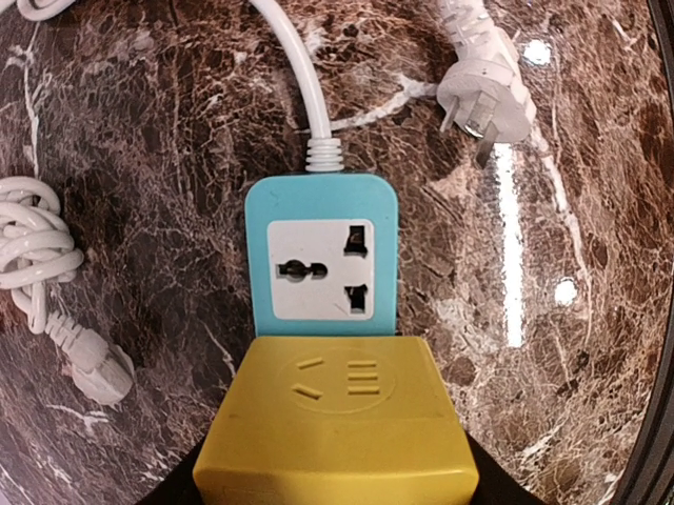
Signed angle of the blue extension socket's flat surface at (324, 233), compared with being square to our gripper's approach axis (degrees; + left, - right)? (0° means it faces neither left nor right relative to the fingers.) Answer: 5
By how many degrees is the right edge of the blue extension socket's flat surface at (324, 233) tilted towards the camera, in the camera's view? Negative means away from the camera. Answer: 6
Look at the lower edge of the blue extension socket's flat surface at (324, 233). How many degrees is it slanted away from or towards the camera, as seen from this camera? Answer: away by 11°
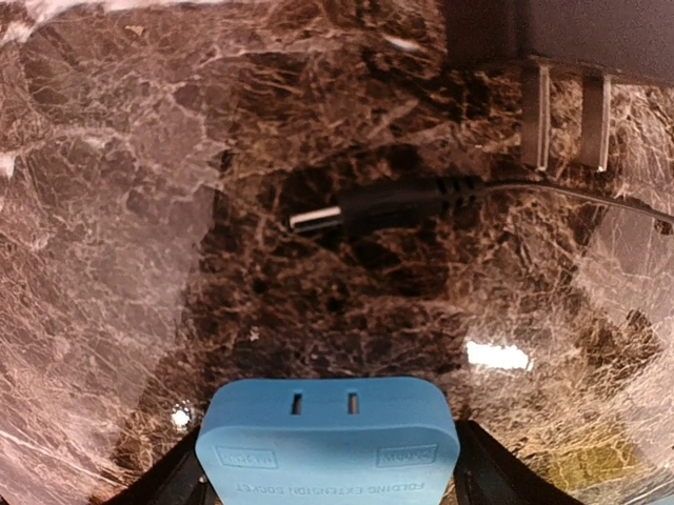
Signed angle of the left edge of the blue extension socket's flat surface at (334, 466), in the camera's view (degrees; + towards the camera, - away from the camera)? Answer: -1
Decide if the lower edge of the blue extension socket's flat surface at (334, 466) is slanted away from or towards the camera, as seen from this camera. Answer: away
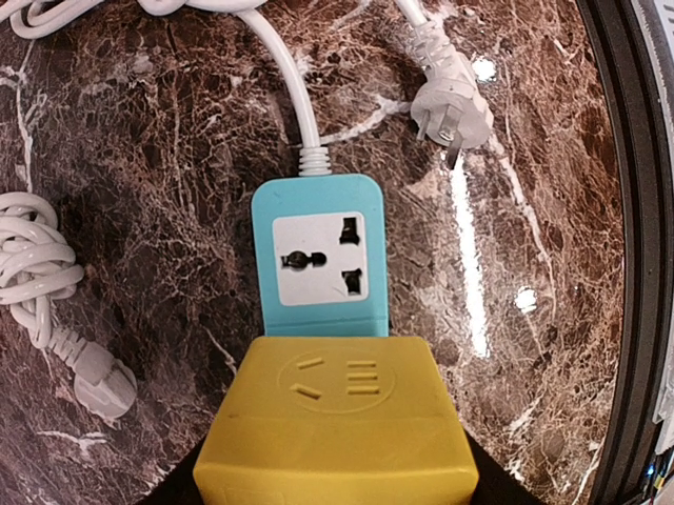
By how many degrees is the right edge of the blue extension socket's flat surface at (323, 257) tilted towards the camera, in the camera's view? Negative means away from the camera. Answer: -1
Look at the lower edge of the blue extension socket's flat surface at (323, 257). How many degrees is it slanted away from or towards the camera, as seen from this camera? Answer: away by 11°
